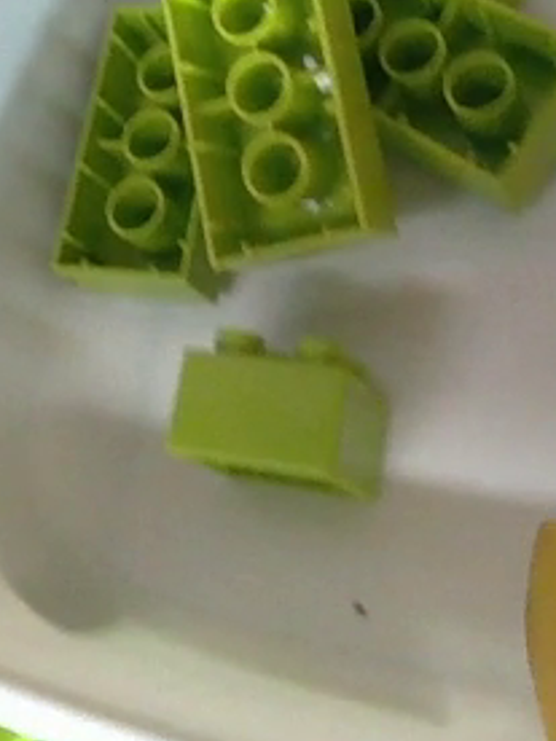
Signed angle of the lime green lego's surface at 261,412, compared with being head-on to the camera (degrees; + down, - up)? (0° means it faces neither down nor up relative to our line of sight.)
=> -12
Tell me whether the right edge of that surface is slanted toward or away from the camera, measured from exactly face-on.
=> Toward the camera.
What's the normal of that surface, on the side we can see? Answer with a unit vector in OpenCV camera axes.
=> x=-0.33, y=-0.23, z=-0.92
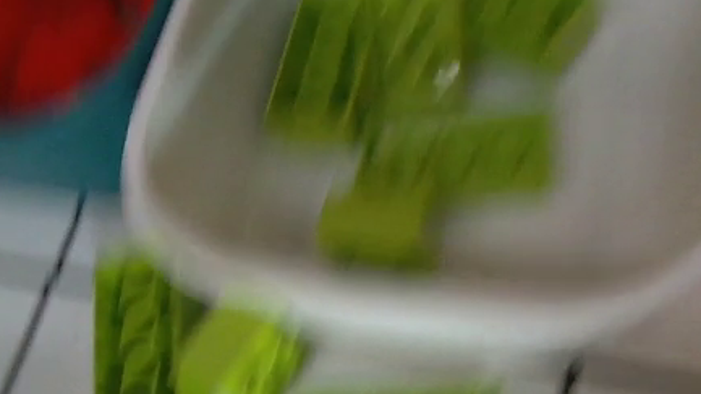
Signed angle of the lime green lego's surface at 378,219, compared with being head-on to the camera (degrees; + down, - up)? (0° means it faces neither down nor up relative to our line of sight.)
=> -33
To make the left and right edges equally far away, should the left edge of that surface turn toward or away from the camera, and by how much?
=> Turn it 13° toward the camera.
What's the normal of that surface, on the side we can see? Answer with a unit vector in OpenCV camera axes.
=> x=-0.23, y=-0.56, z=-0.80
